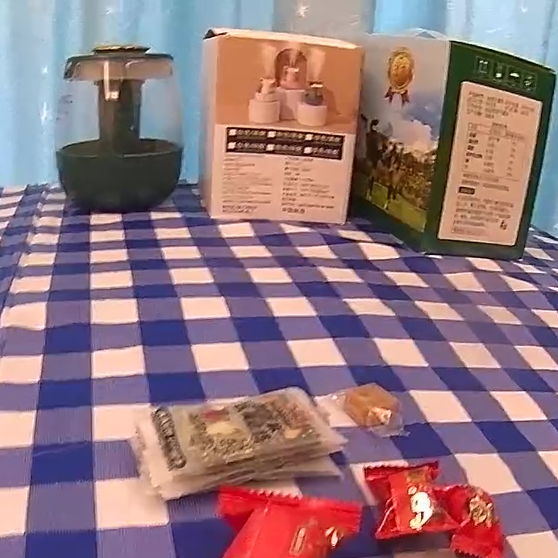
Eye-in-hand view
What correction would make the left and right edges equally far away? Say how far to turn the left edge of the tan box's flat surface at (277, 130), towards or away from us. Turn it 11 degrees away from us.
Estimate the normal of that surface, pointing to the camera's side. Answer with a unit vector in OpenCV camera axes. x=0.18, y=0.35, z=-0.92
